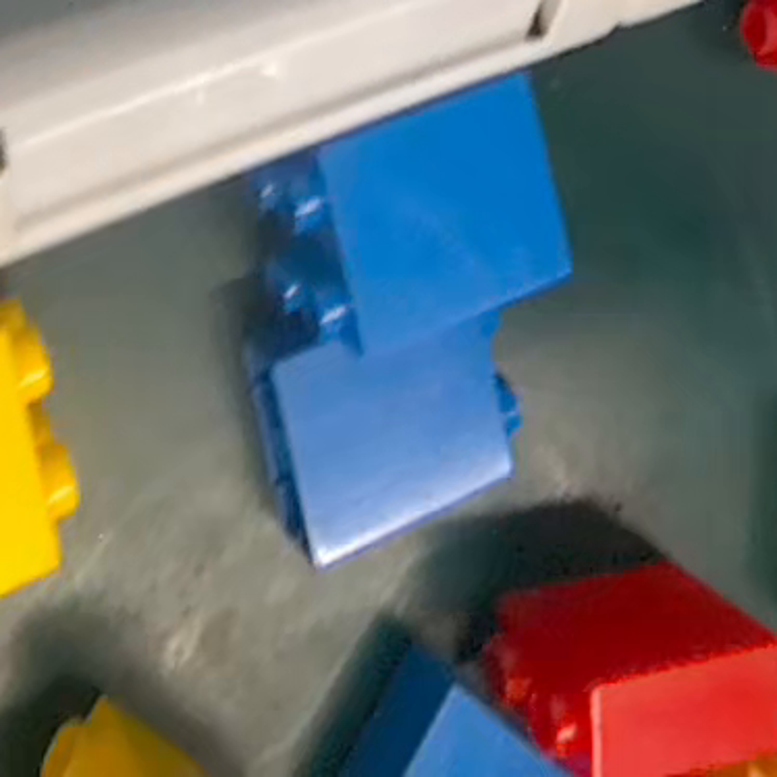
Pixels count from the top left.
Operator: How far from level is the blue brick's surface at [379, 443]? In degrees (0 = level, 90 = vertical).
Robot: 1 degree
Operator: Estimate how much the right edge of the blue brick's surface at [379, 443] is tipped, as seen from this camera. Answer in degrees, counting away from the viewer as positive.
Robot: 24
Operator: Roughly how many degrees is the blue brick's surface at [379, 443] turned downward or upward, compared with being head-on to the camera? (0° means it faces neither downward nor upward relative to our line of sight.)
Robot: downward by 20 degrees
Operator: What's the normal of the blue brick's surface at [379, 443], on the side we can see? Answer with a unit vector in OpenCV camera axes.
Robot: (0.39, 0.29, -0.88)
